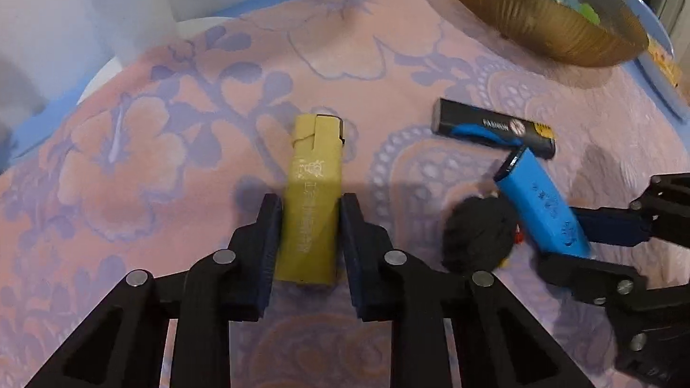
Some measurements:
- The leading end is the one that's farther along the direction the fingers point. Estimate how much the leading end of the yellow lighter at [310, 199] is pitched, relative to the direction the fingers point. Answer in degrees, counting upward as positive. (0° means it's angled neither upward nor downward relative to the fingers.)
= 42
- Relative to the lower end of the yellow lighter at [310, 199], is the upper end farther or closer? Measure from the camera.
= farther
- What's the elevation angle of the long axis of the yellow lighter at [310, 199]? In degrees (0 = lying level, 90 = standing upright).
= 3°
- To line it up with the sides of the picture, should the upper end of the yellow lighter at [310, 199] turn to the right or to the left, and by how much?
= turn it left by 6°
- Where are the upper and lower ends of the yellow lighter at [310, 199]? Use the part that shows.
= [319, 113] and [300, 285]
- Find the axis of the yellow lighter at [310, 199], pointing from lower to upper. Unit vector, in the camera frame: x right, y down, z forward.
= x=0.05, y=-0.94, z=0.34
